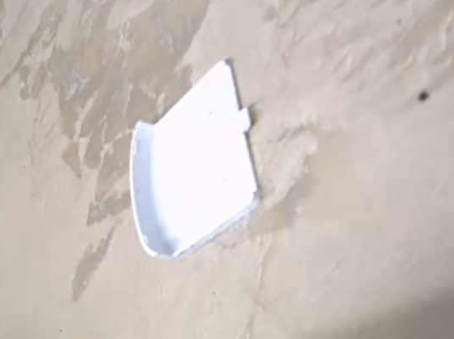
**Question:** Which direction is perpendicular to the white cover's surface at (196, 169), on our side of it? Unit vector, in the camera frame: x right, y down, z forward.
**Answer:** (-0.67, -0.31, -0.67)

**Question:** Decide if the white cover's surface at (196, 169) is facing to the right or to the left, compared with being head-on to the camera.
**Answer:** To the left

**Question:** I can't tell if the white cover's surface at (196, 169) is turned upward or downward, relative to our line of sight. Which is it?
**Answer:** Upward

